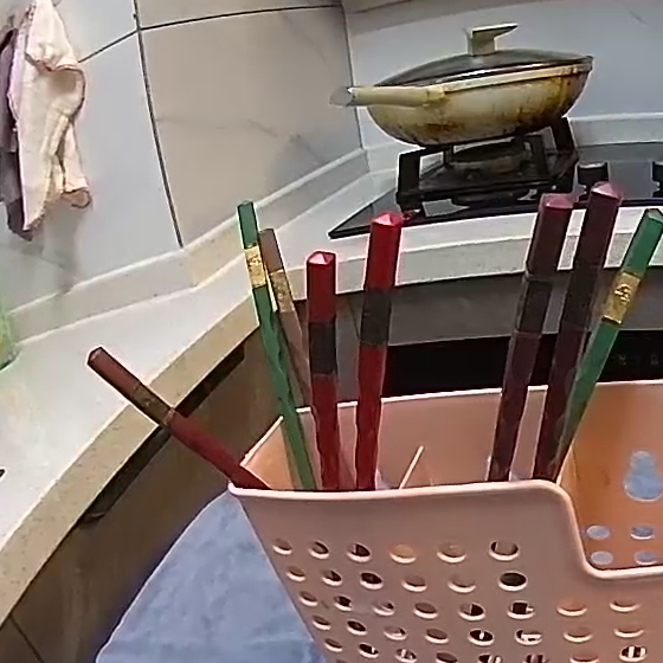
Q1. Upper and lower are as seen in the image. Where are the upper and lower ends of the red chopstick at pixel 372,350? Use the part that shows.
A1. 389,212 and 364,489

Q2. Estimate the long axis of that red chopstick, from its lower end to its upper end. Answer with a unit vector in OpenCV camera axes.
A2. (0.01, -0.84, -0.54)

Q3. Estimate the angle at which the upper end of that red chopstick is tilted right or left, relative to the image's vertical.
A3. Right by 5 degrees

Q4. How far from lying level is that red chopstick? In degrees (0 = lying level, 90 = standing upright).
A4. 68 degrees

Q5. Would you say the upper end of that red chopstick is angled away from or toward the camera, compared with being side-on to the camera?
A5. Toward

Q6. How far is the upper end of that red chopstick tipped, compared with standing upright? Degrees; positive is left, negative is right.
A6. -17

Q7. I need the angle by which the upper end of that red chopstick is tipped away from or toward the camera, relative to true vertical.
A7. Toward by 15 degrees

